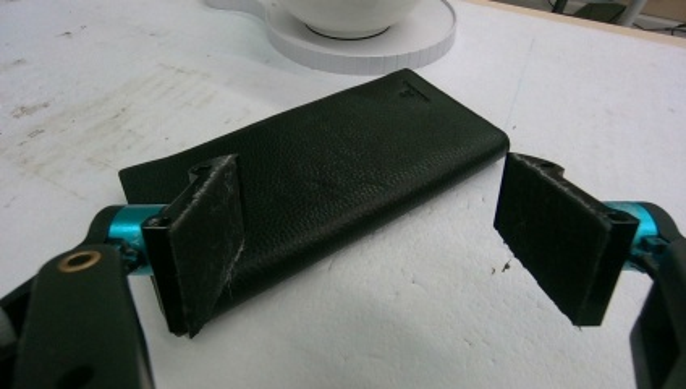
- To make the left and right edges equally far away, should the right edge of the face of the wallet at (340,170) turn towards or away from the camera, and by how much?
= Turn it towards the camera by 1 degree
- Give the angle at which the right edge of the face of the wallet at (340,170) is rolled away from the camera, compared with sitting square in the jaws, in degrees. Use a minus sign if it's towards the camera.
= 0
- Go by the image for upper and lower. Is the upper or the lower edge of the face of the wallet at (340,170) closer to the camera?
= Lower
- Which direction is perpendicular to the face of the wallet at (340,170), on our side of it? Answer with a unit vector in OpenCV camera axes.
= x=0.01, y=-0.65, z=-0.76
